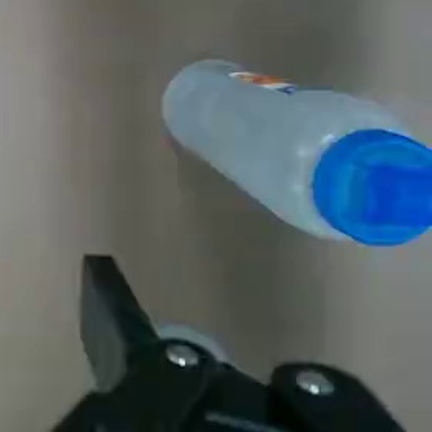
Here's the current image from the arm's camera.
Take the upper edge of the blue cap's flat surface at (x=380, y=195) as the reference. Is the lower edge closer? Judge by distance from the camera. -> no
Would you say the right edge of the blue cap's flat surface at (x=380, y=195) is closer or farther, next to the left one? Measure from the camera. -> farther
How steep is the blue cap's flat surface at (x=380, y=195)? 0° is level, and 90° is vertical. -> 18°
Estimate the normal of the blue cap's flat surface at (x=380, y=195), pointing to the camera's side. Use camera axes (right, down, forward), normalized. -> [0.09, 0.21, -0.97]
